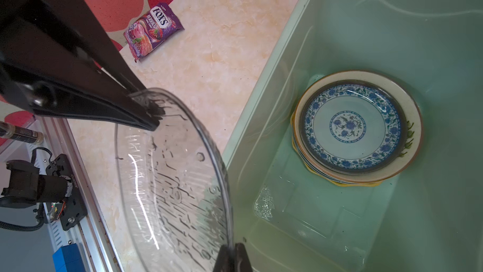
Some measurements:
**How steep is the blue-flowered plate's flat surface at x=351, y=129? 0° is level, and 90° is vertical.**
0 degrees

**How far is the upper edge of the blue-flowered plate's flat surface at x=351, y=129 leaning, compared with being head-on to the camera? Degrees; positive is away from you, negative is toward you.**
21

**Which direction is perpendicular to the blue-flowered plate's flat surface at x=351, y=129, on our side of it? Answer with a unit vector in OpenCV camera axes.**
x=-0.19, y=-0.32, z=-0.93

